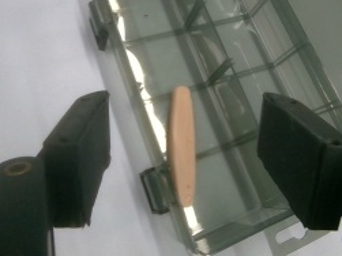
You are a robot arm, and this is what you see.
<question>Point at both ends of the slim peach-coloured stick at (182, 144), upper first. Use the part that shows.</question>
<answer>(179, 86) and (185, 206)</answer>
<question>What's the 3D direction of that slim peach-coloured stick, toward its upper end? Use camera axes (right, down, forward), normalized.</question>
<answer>(-0.03, -0.93, 0.36)</answer>
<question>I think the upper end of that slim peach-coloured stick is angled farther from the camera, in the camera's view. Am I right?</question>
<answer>Yes</answer>
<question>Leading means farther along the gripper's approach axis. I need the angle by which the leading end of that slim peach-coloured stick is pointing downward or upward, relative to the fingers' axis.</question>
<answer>Up by 44 degrees</answer>
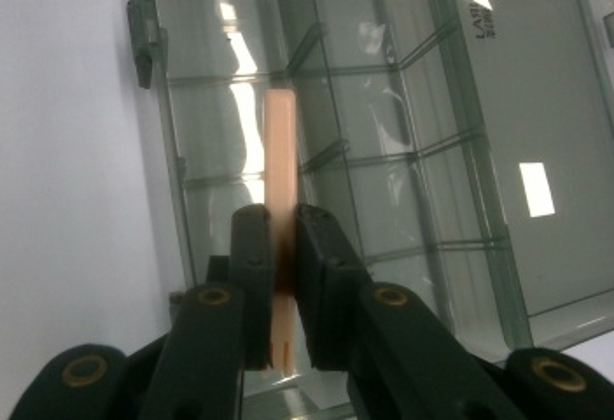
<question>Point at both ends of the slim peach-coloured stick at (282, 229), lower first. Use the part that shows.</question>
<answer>(285, 375) and (280, 89)</answer>
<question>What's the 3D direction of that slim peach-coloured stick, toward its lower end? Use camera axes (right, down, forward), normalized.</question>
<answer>(0.01, 0.99, 0.11)</answer>
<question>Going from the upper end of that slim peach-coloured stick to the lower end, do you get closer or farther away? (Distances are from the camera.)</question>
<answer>Farther away</answer>
